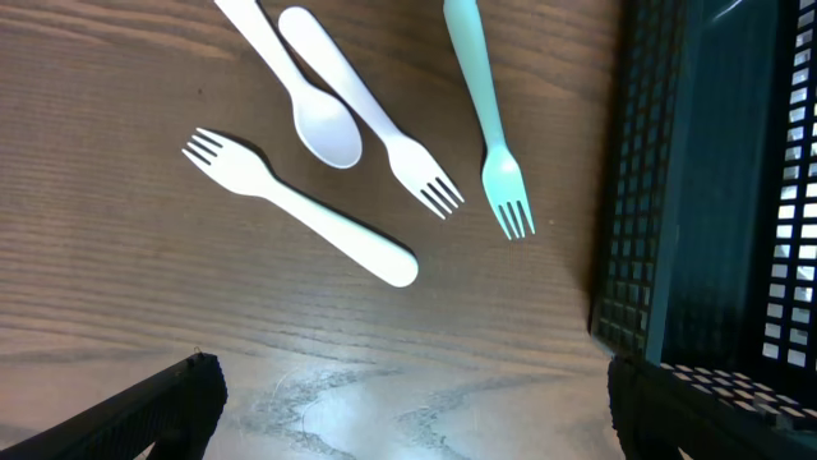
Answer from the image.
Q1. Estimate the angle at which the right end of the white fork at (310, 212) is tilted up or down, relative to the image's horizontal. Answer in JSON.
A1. {"direction": "down", "degrees": 31}

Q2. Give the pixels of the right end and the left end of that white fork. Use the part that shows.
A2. (416, 276) and (190, 140)

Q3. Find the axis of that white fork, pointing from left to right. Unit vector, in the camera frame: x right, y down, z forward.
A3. (0.85, 0.52, 0.07)

